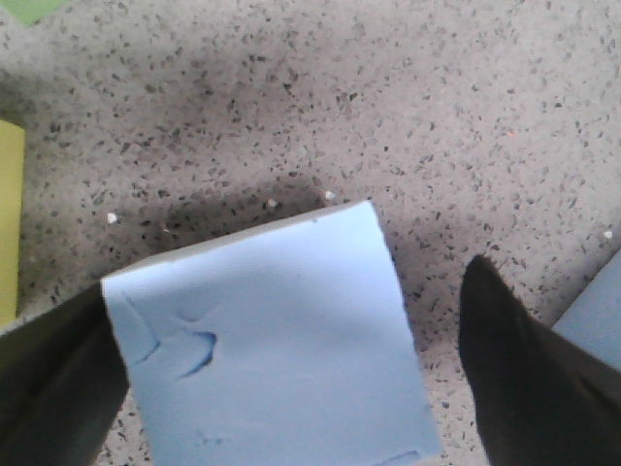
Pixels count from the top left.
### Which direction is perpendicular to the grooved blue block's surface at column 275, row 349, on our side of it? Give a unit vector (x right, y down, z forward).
(0.15, 0.02, -0.99)

